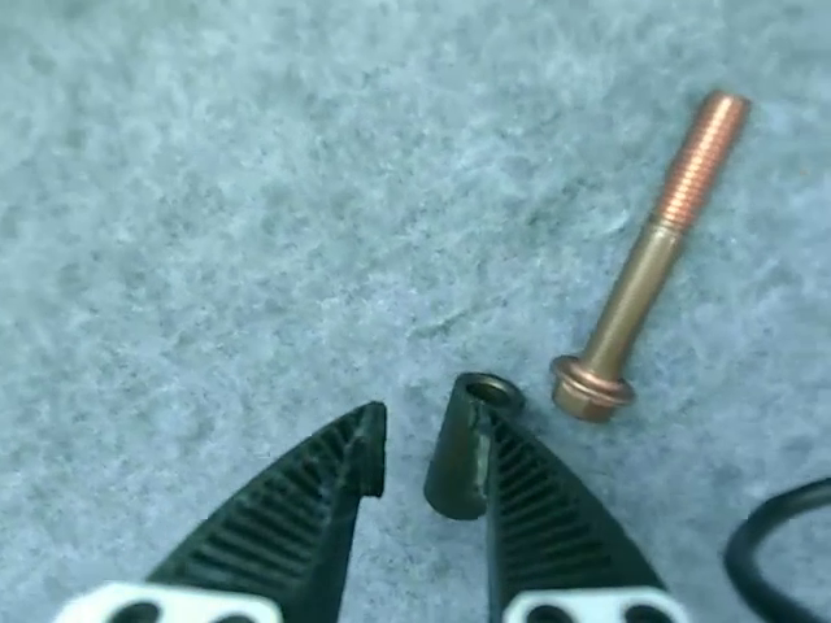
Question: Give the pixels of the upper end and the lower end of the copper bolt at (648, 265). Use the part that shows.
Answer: (731, 93) and (575, 416)

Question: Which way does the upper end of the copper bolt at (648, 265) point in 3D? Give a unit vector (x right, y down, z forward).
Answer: (0.31, -0.89, -0.33)

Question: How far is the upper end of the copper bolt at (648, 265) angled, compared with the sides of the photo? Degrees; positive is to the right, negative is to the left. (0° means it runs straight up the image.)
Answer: 26

